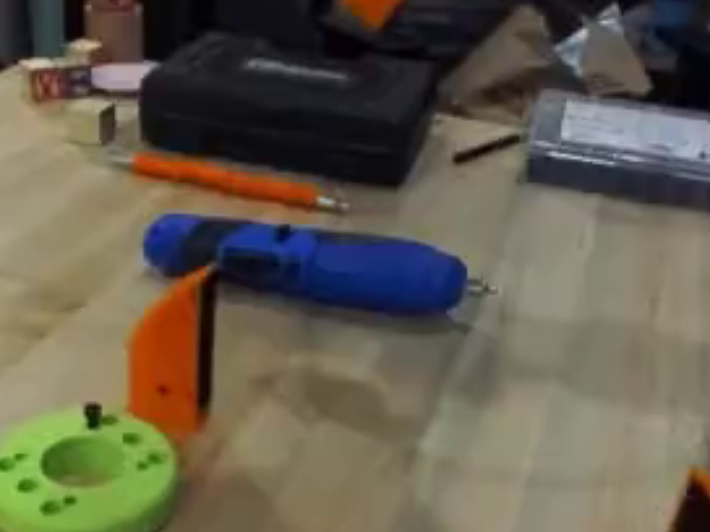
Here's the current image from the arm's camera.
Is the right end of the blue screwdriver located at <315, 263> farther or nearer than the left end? Nearer.
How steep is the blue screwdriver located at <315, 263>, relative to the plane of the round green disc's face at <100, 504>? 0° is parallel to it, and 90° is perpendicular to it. 1 degree.
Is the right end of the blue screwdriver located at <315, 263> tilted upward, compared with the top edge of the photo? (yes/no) No.
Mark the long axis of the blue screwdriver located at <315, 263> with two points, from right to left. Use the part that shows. <488, 293> and <145, 234>
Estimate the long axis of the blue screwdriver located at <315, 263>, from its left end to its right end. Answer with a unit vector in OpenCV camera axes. [0.97, 0.18, -0.14]
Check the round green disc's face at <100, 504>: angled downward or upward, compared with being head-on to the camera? Up.
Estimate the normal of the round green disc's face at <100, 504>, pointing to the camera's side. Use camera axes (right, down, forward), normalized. [0.12, -0.89, -0.45]
